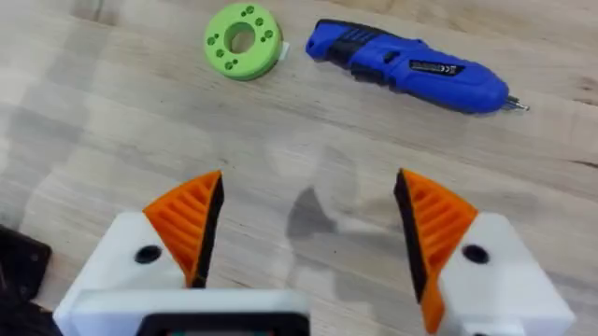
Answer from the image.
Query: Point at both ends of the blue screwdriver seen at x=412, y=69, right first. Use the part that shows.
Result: x=527, y=111 and x=310, y=32
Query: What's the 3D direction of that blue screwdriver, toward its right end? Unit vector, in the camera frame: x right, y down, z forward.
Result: (0.88, 0.41, -0.22)
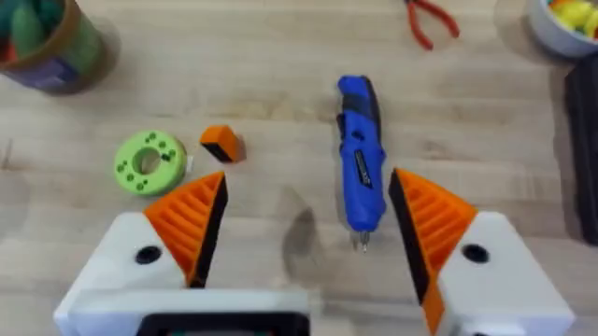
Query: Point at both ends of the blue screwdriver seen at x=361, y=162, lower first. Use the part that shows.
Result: x=366, y=251 and x=356, y=74
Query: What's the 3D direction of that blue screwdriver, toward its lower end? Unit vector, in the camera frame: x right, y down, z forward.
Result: (0.00, 0.95, -0.30)
